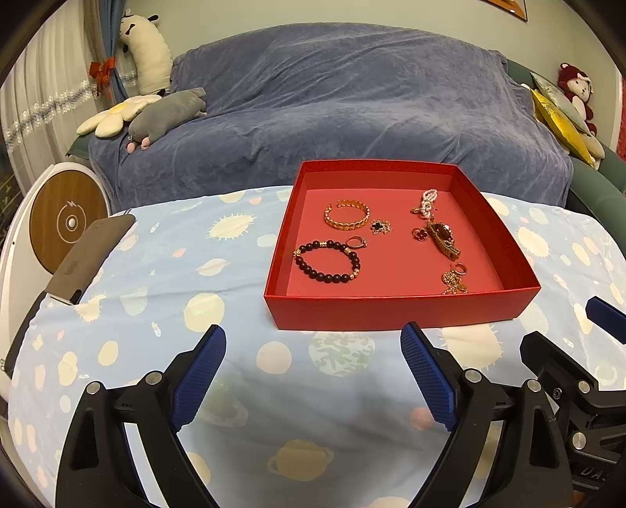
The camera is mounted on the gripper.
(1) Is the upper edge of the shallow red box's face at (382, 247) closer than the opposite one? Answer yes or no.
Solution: No
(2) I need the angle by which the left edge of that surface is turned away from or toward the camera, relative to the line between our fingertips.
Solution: 6° away
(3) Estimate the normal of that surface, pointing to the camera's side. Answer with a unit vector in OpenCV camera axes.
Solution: x=-0.09, y=-0.70, z=-0.70
